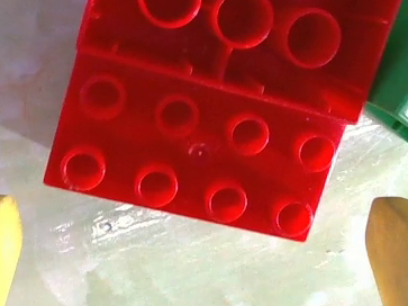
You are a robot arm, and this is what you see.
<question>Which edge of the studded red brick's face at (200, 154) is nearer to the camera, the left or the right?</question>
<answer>The left edge</answer>
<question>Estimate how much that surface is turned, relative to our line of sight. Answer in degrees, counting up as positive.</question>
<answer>-23</answer>
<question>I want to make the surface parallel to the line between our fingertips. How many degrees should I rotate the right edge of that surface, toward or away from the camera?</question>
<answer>Turn it 8 deg toward the camera</answer>
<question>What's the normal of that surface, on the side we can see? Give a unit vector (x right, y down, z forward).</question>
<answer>(0.16, 0.39, -0.91)</answer>
